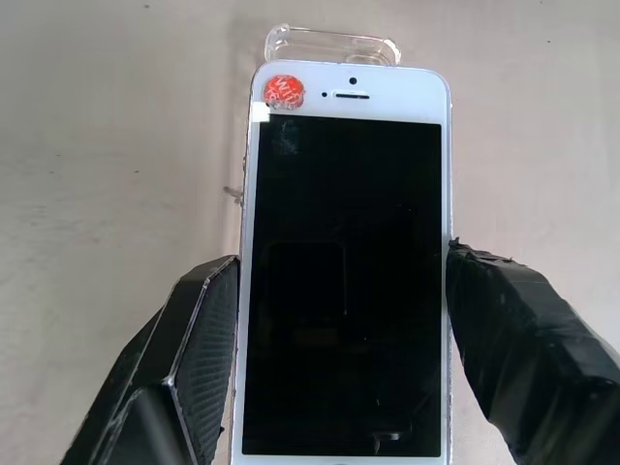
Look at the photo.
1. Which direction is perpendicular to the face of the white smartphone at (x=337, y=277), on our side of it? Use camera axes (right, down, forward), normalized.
(0.03, -0.18, -0.98)
